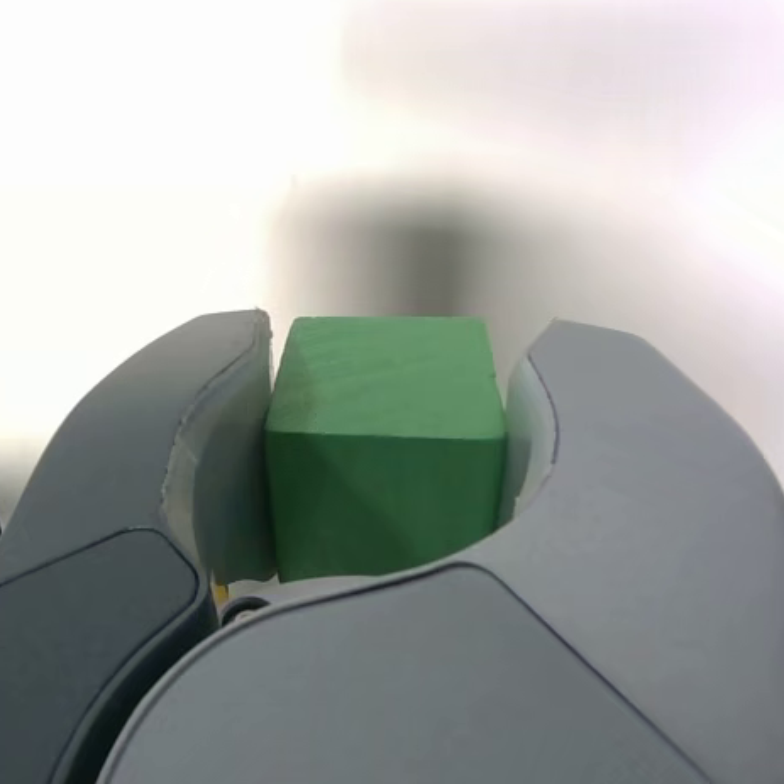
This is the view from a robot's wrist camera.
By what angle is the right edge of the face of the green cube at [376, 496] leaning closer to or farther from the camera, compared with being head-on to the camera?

closer by 5 deg

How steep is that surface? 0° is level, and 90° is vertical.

7 deg

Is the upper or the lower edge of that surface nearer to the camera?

upper

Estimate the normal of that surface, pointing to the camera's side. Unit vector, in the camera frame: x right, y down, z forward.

x=-0.04, y=0.50, z=-0.86

